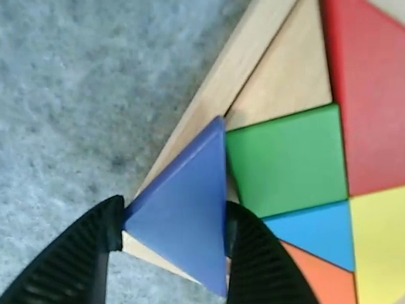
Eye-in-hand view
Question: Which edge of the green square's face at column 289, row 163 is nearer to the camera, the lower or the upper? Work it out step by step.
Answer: Normal (right, down, forward): [0.07, 0.45, -0.89]
Result: the upper edge

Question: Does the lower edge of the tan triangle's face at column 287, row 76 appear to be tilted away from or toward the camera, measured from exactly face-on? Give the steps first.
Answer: Normal (right, down, forward): [0.03, 0.45, -0.89]
Result: away from the camera

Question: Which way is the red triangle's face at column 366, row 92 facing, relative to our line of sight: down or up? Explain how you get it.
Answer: Normal (right, down, forward): [0.09, 0.46, -0.88]
Result: down

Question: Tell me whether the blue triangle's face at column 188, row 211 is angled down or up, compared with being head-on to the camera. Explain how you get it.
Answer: Normal (right, down, forward): [0.03, 0.40, -0.91]
Result: down

